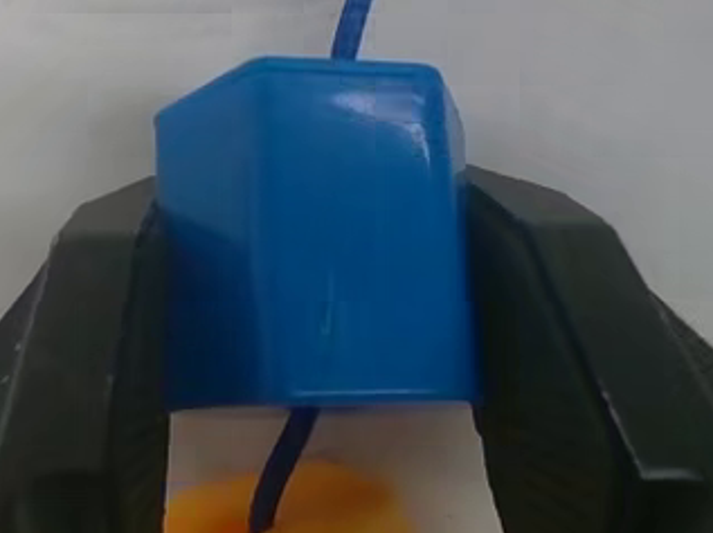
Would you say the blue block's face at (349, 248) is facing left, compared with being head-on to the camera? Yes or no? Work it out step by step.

Normal (right, down, forward): (0.23, -0.04, -0.97)
Result: no

